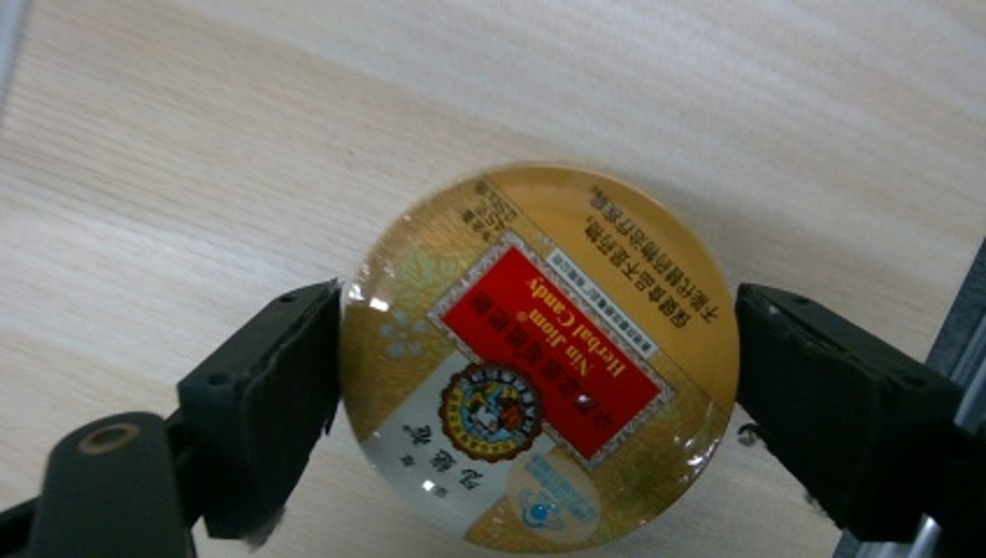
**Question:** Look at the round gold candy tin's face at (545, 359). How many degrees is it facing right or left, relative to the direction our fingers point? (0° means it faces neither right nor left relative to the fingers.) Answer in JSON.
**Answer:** {"direction": "left", "degrees": 1}

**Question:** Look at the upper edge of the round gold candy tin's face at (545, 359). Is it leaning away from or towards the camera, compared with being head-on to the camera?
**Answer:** Towards.

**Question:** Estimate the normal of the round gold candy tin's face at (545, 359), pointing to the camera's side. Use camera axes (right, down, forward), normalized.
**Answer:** (-0.01, 0.11, -0.99)

